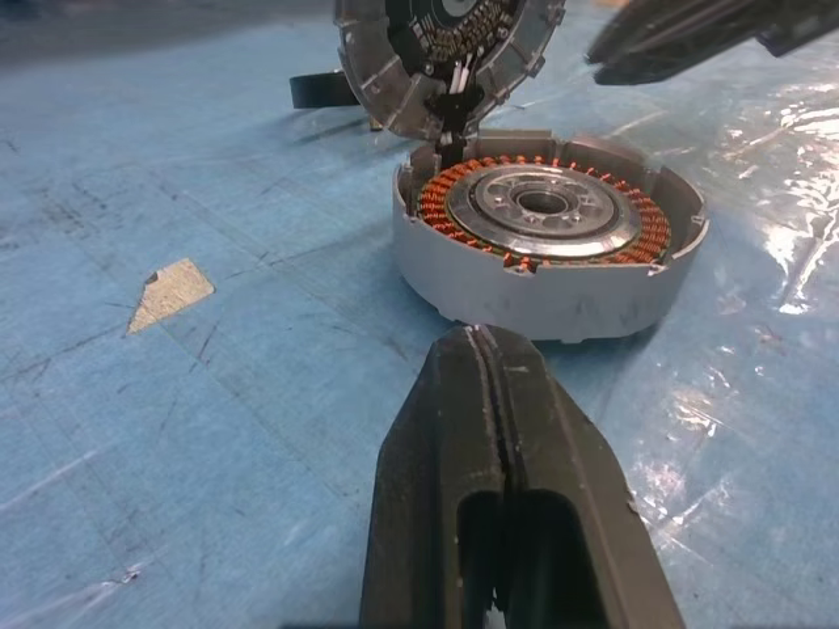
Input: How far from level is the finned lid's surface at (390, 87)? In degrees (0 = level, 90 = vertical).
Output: 85 deg.
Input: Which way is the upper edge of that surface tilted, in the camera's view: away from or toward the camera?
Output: Toward.
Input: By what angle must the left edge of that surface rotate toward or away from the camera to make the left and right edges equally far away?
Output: Turn it 37 deg away from the camera.
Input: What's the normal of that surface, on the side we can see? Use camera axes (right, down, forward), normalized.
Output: (0.63, 0.45, -0.63)
